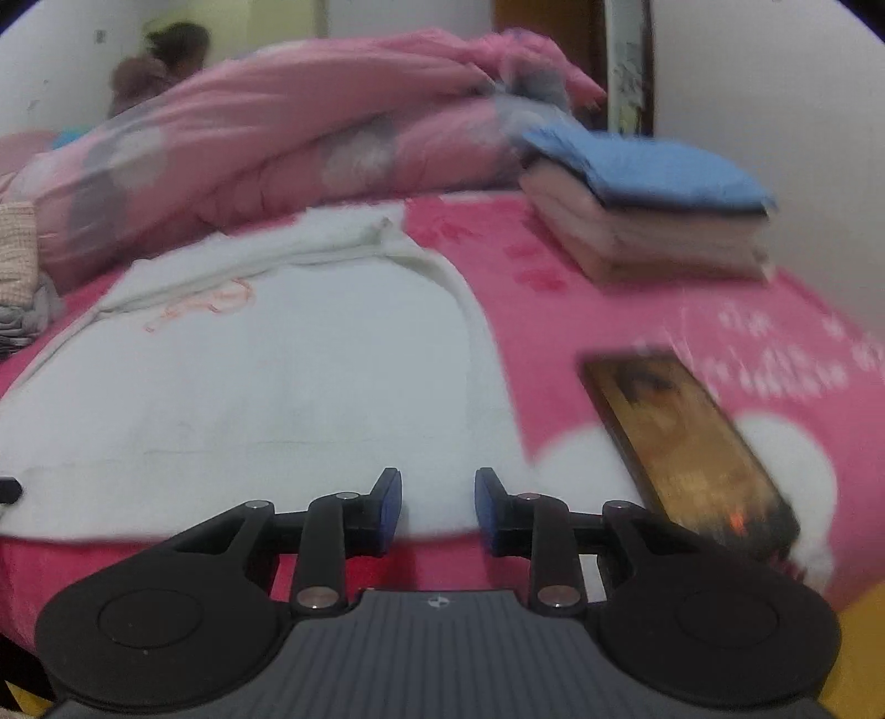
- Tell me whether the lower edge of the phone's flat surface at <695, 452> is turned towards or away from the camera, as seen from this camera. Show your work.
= Normal (right, down, forward): x=-0.11, y=-0.85, z=-0.51
Result: towards the camera
